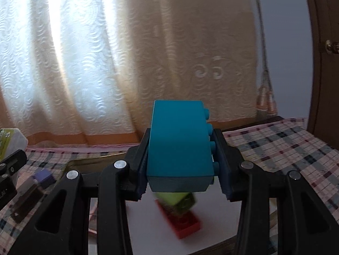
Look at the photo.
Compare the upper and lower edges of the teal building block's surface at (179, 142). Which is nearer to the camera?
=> Lower
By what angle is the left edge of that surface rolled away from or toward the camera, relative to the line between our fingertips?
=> 2 degrees toward
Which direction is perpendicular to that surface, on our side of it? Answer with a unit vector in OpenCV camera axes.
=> (-0.01, -0.61, -0.79)
